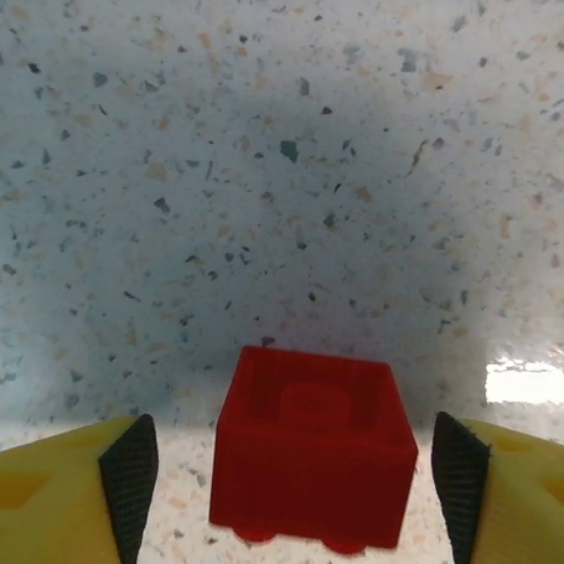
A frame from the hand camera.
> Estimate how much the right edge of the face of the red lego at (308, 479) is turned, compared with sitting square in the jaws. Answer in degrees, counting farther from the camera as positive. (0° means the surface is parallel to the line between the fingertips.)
-2
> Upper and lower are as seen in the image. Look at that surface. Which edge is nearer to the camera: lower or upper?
upper
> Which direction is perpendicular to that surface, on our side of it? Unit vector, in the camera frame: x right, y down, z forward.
(-0.07, 0.23, -0.97)
